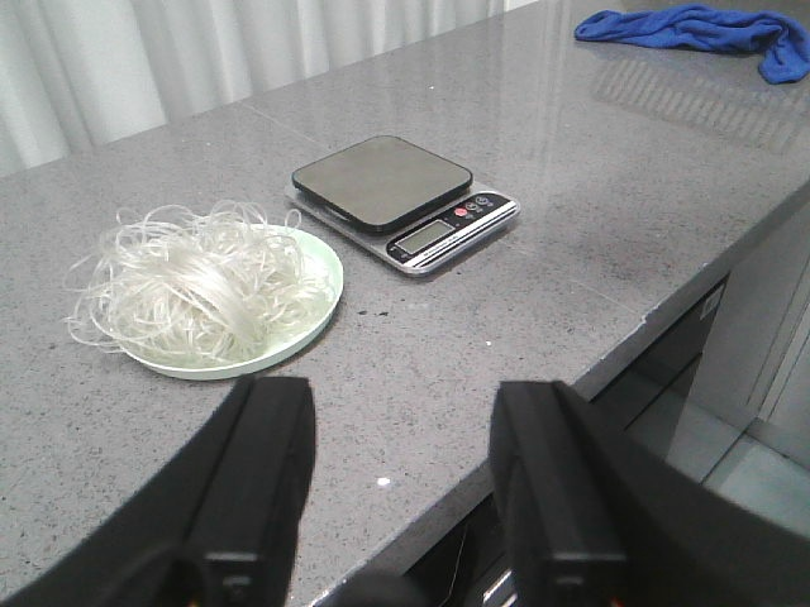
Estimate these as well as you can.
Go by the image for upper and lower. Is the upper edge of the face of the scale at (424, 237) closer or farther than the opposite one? farther
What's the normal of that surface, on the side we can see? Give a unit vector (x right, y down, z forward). (0.04, -0.71, -0.71)
